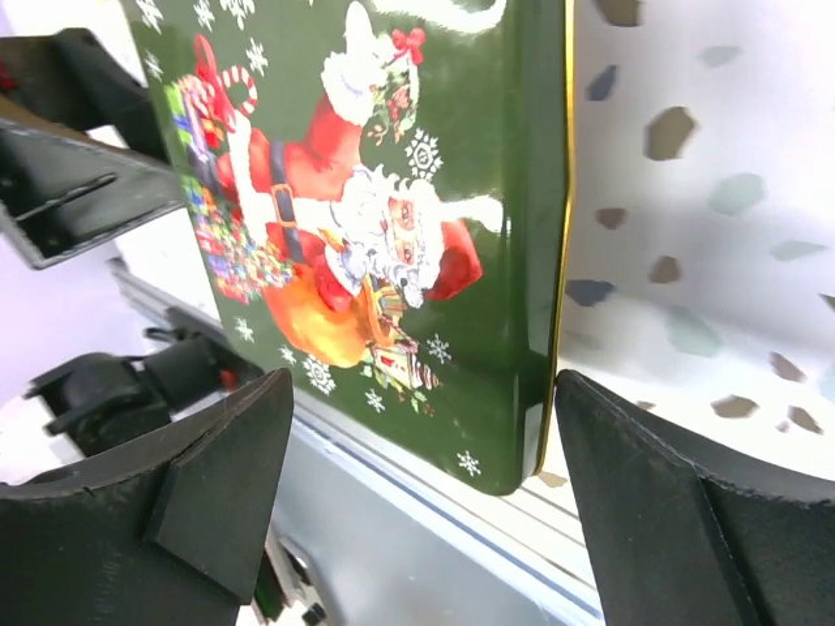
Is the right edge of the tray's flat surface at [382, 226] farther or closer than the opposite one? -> Closer
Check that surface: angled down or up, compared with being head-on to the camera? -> Down
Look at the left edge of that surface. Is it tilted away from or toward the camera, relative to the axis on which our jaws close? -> Away
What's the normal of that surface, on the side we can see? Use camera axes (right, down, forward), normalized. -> [-0.64, 0.39, -0.66]
